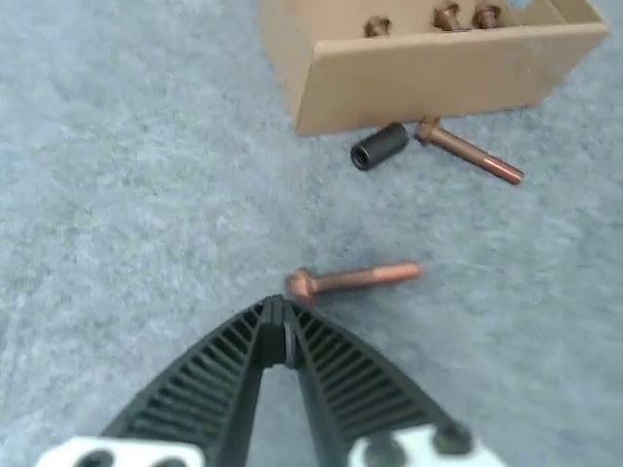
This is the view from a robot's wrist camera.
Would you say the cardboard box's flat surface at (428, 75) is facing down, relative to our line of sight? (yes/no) Yes
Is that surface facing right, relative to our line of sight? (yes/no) Yes
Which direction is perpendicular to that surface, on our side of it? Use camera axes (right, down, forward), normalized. x=0.26, y=0.89, z=-0.37
